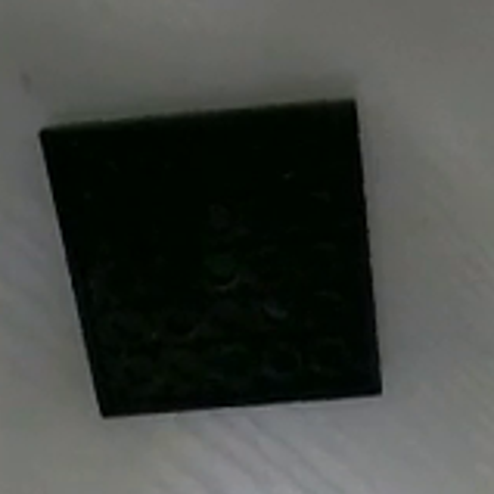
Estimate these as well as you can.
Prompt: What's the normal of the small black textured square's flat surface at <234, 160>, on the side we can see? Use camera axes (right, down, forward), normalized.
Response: (-0.10, 0.30, -0.95)

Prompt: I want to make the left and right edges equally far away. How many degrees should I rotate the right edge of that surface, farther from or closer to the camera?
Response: Turn it 6° farther from the camera.

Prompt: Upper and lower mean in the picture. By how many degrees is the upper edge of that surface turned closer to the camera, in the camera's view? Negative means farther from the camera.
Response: 14

